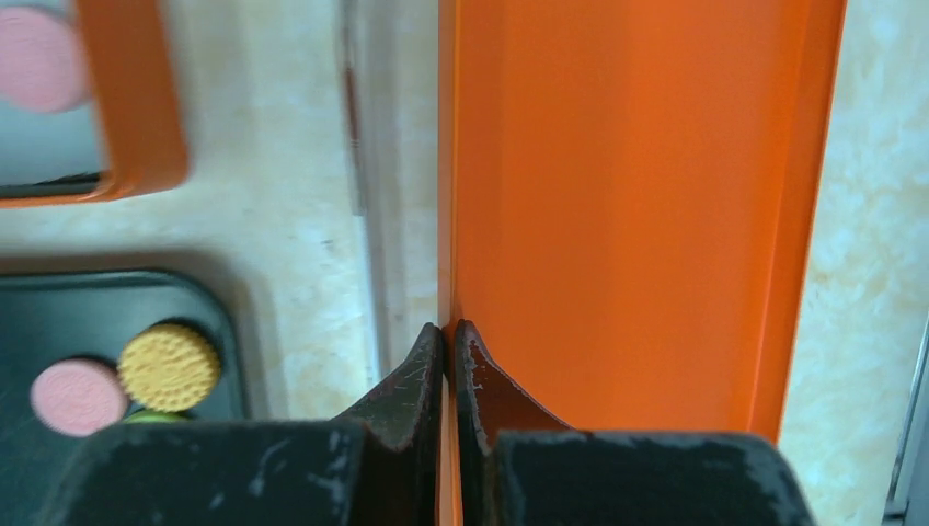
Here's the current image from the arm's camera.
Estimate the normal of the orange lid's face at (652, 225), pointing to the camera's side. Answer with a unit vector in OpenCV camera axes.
[0.33, 0.11, -0.94]
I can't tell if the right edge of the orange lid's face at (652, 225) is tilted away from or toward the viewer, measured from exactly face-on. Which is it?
Away from the viewer
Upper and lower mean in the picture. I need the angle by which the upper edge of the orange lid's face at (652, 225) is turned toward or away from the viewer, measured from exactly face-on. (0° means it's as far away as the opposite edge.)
Toward the viewer by 3 deg
